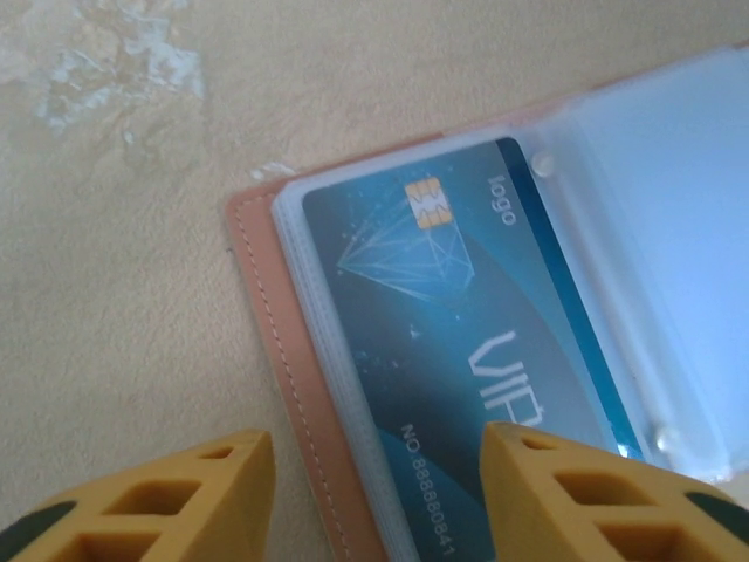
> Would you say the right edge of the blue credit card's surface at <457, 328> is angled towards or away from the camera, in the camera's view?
Away
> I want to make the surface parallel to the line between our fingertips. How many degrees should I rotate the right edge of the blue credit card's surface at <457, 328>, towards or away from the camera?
Turn it 7 degrees towards the camera
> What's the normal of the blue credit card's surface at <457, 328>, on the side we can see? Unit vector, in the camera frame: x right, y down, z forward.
(0.12, -0.15, -0.98)
